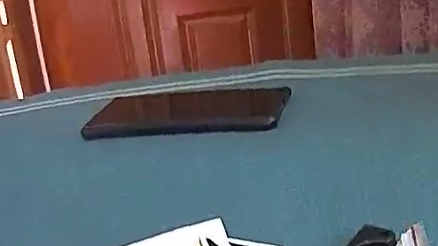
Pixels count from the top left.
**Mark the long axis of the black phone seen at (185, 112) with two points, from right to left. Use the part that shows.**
(290, 106) and (81, 122)

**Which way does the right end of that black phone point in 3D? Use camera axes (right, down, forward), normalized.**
(0.96, -0.05, -0.27)

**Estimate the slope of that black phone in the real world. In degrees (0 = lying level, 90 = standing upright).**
1°

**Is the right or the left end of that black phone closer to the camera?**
the right end

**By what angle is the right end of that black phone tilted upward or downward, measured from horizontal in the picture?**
4° upward

